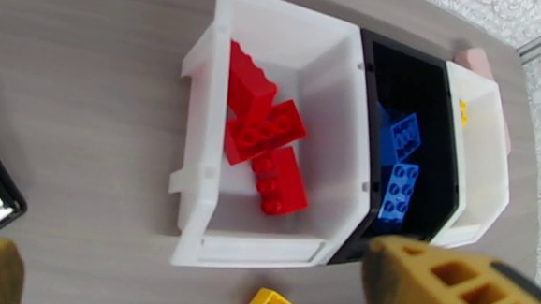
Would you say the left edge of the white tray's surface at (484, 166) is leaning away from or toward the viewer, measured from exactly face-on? away
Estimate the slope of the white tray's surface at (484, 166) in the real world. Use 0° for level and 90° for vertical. 88°
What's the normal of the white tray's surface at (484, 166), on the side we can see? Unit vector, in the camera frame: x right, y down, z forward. x=-0.85, y=-0.13, z=-0.51
